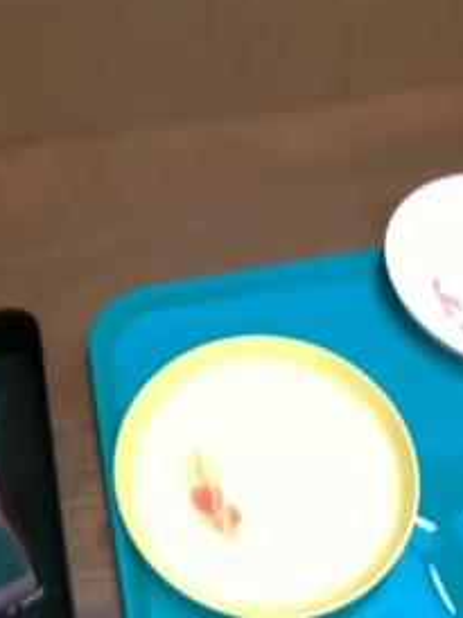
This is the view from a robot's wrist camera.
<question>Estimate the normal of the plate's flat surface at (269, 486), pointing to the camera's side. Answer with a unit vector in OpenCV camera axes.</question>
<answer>(0.01, -0.63, -0.78)</answer>
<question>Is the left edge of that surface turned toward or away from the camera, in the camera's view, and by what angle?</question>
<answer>toward by 3 deg</answer>
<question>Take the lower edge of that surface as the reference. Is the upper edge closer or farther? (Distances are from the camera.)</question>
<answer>farther</answer>
